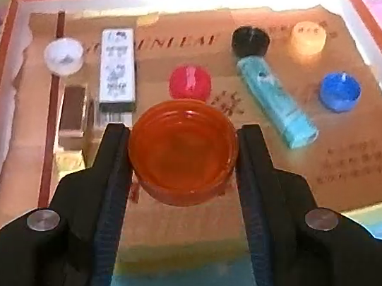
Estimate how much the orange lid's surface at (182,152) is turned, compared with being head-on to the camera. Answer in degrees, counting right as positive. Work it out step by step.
Normal (right, down, forward): x=0.11, y=-0.22, z=-0.97
Result: 6
